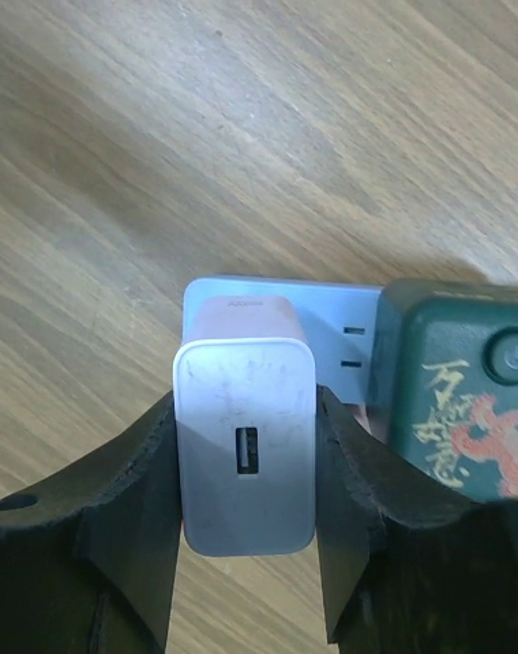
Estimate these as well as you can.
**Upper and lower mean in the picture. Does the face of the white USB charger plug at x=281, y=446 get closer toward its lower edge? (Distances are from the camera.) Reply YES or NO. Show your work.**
Normal (right, down, forward): (0.03, 0.16, -0.99)
Result: NO

